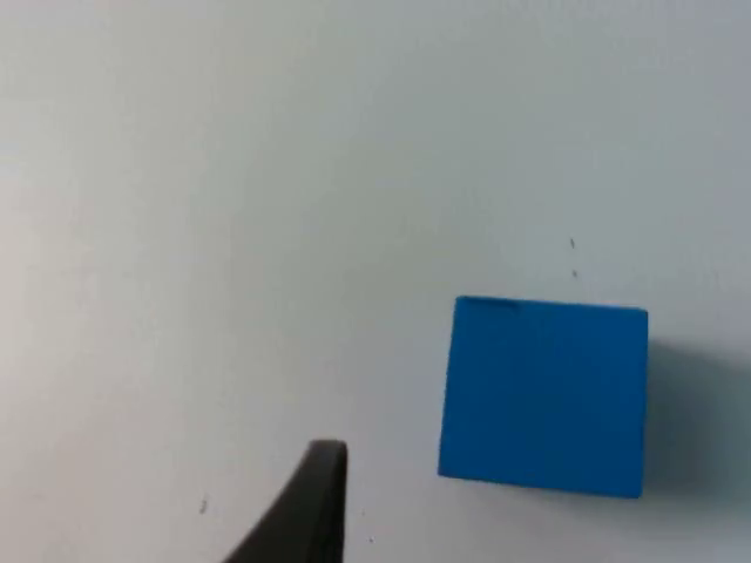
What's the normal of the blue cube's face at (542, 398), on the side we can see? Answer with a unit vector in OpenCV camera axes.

(-0.20, -0.24, -0.95)

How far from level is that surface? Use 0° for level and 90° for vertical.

3 degrees

